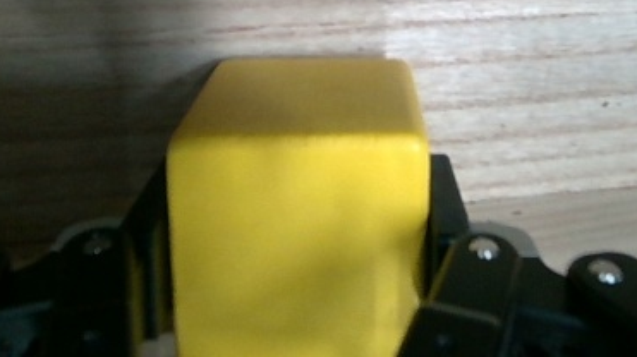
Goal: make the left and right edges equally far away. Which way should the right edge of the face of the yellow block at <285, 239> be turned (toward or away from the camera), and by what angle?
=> Turn it away from the camera by 6 deg.
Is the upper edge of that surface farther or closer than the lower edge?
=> Closer.
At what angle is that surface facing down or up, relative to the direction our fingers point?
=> Up by 2 deg.
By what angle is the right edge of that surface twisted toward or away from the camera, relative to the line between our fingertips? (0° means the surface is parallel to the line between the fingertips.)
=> 0 deg.
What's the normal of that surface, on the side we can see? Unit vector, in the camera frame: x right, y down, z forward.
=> (-0.04, 0.40, -0.91)
